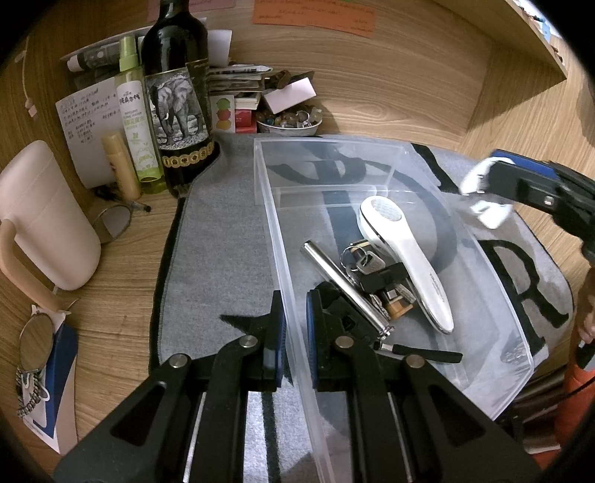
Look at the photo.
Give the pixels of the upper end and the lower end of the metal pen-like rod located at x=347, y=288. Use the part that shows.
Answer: x=305, y=242 and x=390, y=334
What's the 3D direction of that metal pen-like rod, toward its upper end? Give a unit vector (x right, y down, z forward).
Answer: (-0.60, -0.65, 0.46)
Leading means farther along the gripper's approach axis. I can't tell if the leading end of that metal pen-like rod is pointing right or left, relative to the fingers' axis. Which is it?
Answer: left
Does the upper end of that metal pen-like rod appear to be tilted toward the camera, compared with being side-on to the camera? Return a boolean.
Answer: false
